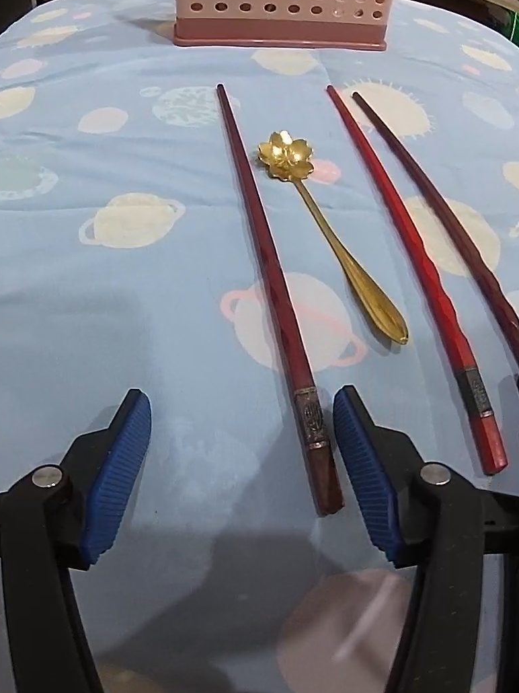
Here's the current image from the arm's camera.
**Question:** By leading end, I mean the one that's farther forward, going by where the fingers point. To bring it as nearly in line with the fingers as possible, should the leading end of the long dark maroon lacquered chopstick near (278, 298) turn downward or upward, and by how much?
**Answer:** Turn it down by 39 degrees

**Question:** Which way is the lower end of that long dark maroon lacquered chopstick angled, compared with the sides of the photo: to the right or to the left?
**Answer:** Right

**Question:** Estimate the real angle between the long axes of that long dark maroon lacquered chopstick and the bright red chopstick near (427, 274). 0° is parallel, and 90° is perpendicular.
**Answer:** 3 degrees

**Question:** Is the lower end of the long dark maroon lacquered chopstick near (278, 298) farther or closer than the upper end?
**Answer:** Closer

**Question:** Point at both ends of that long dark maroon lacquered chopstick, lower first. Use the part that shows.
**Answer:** (332, 513) and (218, 84)

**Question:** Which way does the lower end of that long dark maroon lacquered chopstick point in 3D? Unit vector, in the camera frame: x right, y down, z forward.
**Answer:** x=0.19, y=0.88, z=-0.44

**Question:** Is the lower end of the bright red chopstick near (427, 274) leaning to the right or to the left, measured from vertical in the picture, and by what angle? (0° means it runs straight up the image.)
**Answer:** Right by 24 degrees

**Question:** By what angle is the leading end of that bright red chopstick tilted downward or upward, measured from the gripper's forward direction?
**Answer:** Up by 39 degrees

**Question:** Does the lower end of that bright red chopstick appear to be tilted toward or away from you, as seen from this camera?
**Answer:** Toward

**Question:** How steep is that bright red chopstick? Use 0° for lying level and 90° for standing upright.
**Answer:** 0 degrees

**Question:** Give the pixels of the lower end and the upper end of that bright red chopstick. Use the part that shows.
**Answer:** (496, 473) and (327, 86)

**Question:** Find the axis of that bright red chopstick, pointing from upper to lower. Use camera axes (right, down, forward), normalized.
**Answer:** x=0.14, y=0.89, z=-0.44

